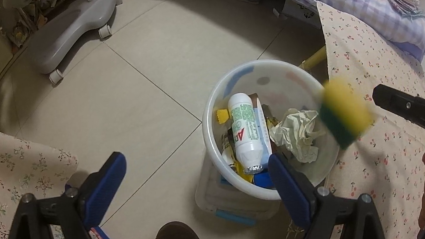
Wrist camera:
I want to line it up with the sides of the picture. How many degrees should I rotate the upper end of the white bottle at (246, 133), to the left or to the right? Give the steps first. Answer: Ends: upper (239, 92); lower (251, 174)
Result: turn it right by 9°
